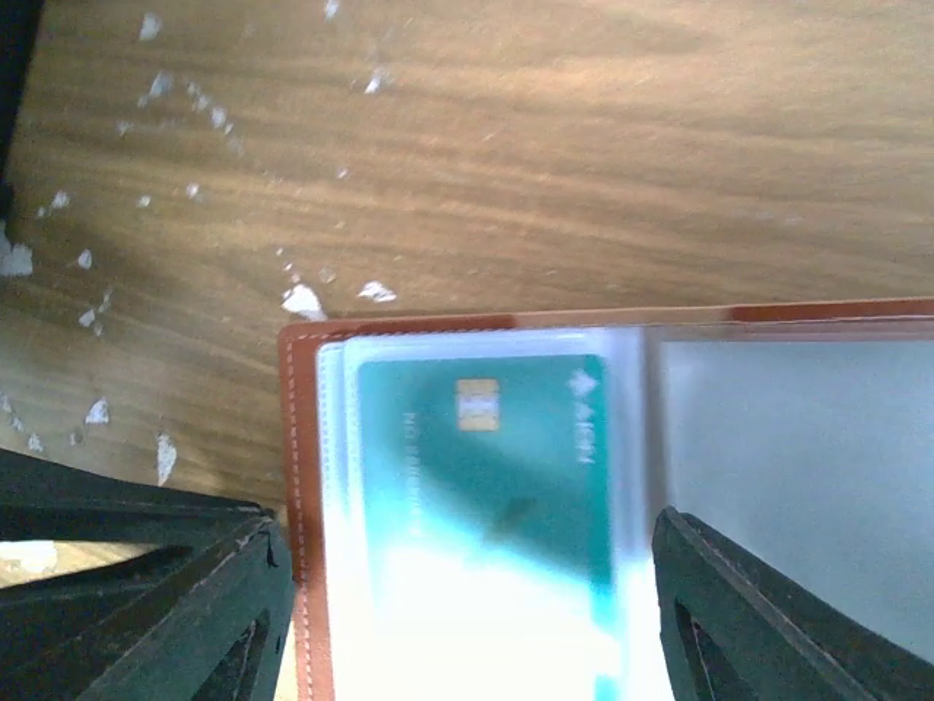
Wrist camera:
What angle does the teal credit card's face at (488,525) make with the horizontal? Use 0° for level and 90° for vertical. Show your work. Normal (right, down, forward): [-0.24, 0.07, -0.97]
Up: [-0.24, 0.05, -0.97]
Result: 1 deg
